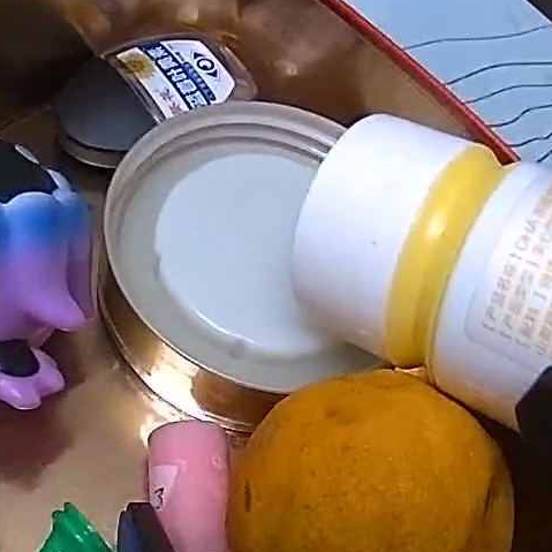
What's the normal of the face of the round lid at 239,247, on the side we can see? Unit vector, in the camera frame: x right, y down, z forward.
x=0.18, y=-0.53, z=-0.83

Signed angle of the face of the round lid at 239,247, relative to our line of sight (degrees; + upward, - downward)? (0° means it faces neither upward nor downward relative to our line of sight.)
35

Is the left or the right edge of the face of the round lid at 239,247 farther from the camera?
Right

